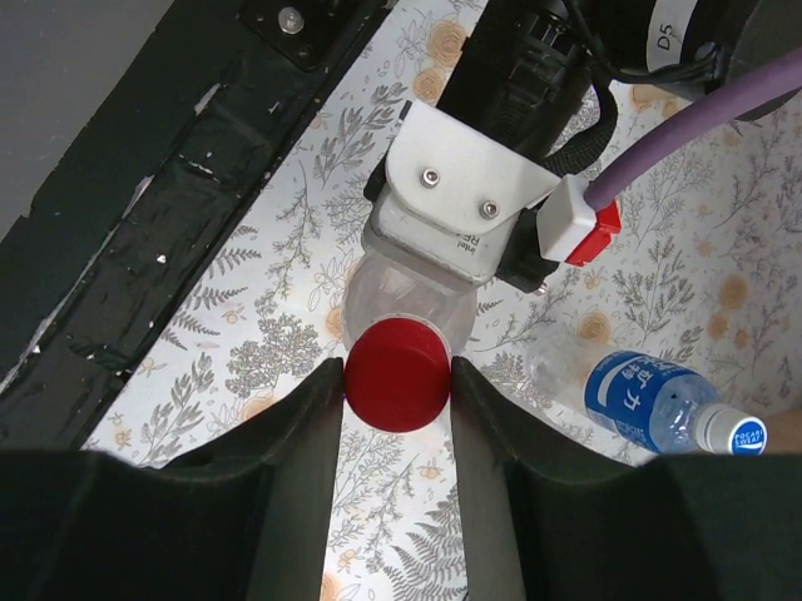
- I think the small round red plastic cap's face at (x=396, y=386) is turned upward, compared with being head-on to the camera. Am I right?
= No
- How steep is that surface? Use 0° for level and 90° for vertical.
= 19°
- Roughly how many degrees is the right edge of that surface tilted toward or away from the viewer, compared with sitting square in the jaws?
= Toward by 1°
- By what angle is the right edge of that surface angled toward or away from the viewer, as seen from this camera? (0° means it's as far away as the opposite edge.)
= Toward by 3°
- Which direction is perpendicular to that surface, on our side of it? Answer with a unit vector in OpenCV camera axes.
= (-0.03, 0.26, -0.97)
